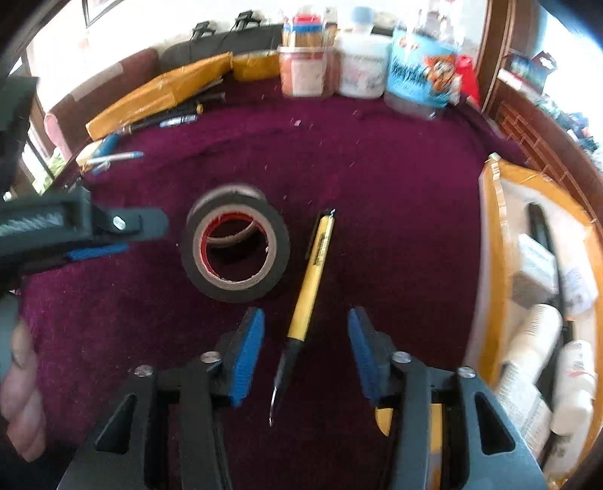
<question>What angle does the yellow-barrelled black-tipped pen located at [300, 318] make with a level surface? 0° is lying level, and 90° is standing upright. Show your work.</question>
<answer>Ends: upper [331, 209]; lower [268, 425]
Axis, lower to upper (right, down, forward): x=0.27, y=-0.84, z=0.47
Up: x=-0.02, y=-0.54, z=-0.84
Result: 3 degrees</answer>
